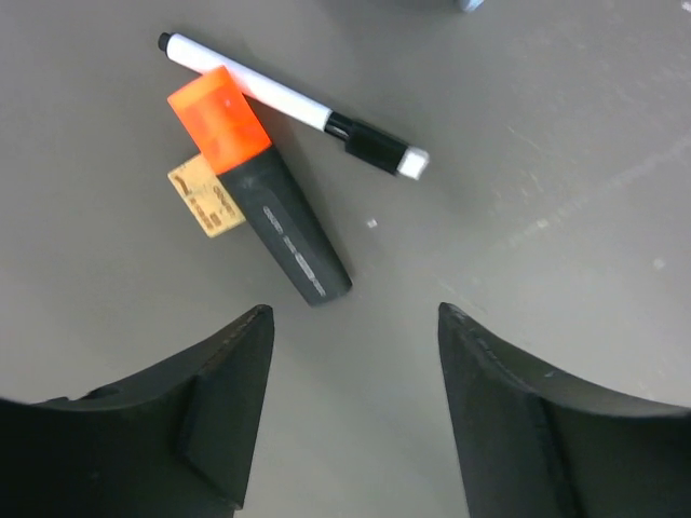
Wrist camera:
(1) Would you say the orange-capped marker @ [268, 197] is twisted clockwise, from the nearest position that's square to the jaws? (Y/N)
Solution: N
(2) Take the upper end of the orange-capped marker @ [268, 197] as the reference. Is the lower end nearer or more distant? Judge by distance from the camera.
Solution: more distant
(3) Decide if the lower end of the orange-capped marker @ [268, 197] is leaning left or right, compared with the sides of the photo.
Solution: right
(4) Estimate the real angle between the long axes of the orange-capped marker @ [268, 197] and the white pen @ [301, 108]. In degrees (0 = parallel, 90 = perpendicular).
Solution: 38°
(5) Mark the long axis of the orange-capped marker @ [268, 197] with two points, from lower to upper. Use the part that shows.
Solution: [333, 301] and [195, 79]
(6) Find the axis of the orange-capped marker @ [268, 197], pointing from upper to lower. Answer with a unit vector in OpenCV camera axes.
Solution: x=0.46, y=0.79, z=0.39
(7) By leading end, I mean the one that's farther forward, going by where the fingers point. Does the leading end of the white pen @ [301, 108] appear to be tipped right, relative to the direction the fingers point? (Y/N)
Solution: N
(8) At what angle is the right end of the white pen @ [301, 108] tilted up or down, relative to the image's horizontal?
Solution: 28° down
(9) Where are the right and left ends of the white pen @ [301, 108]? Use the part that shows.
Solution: [422, 172] and [160, 33]
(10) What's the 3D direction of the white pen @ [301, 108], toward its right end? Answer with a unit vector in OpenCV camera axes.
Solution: x=0.88, y=0.47, z=0.01
